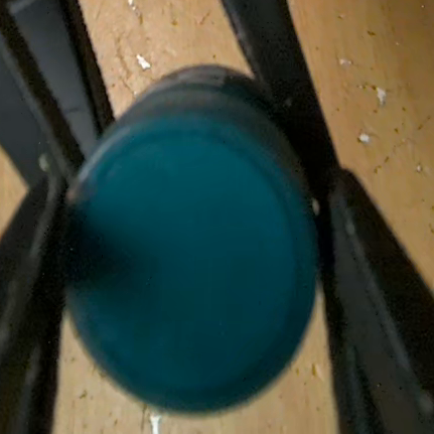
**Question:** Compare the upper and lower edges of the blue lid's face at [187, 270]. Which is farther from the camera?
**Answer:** Lower

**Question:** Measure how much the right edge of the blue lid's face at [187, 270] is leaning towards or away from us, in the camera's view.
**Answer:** Towards by 4 deg

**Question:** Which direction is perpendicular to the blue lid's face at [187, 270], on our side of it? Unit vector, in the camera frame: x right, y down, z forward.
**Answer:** (-0.03, 0.36, -0.93)

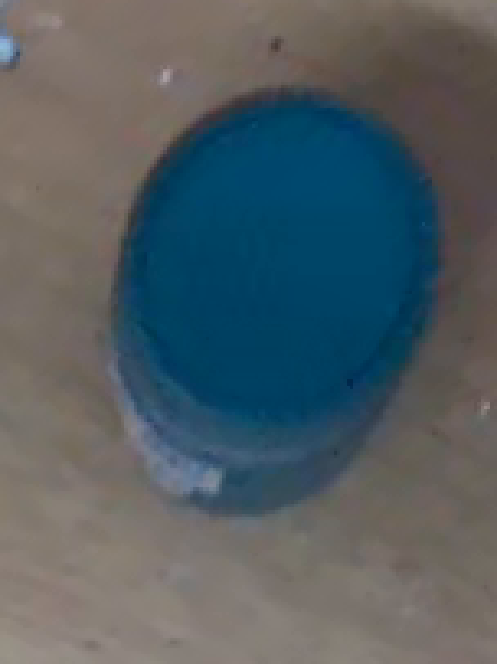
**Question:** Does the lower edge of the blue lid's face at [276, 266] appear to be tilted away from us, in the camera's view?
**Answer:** No

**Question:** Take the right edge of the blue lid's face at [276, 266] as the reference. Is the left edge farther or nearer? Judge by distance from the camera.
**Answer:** Nearer

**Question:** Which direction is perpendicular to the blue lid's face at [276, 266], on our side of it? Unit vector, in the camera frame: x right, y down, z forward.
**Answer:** (0.14, -0.27, -0.95)

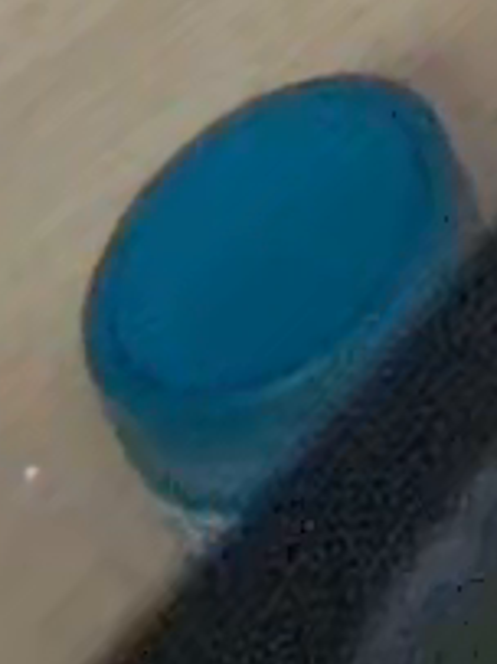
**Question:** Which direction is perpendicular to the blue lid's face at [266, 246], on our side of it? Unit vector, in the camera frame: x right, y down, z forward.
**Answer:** (-0.33, -0.54, -0.77)

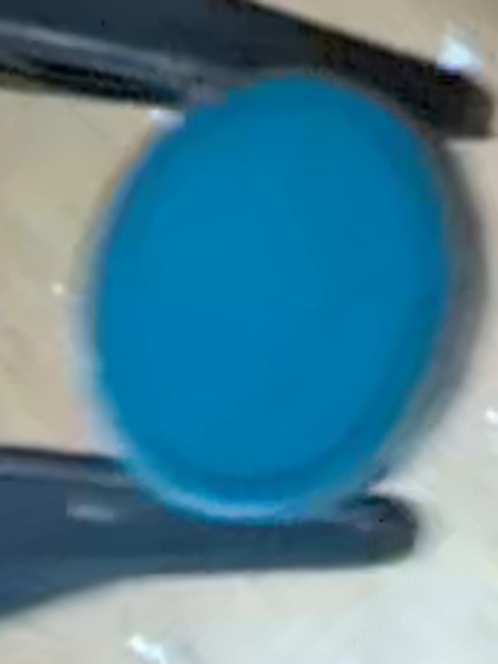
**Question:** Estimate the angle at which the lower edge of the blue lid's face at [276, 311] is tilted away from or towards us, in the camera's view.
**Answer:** Away by 3 deg

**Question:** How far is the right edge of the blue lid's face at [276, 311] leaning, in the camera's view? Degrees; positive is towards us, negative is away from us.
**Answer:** 11

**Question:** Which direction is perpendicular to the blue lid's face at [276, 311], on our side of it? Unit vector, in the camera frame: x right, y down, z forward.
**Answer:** (-0.20, 0.06, -0.98)

